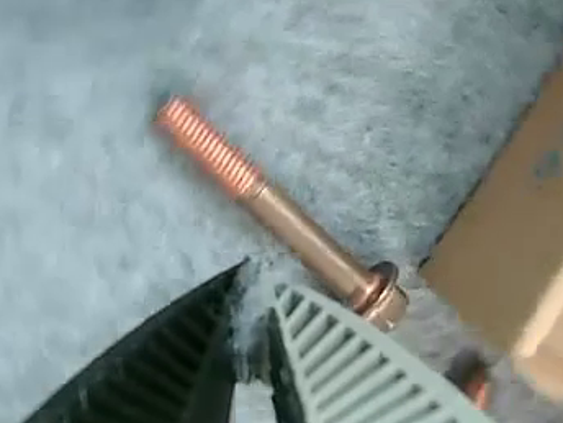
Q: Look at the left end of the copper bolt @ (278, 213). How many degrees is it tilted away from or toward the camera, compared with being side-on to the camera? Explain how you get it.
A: Ends: left (161, 105); right (397, 322)
Axis, right to left (right, down, forward): [-0.72, -0.66, -0.21]
Result: Toward by 13°
